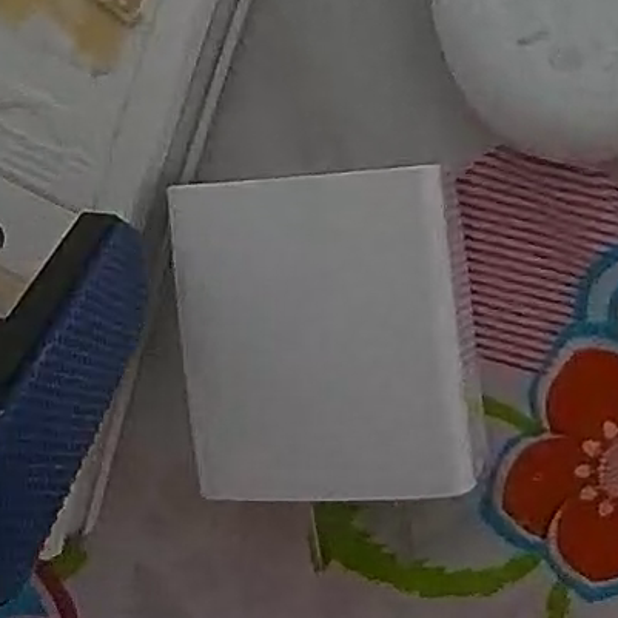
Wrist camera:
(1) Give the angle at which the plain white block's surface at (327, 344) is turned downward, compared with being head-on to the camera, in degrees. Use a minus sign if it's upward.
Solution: 7
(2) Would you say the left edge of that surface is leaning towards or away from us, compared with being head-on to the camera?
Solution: Away
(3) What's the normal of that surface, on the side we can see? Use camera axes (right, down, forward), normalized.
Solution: [-0.28, 0.09, -0.96]
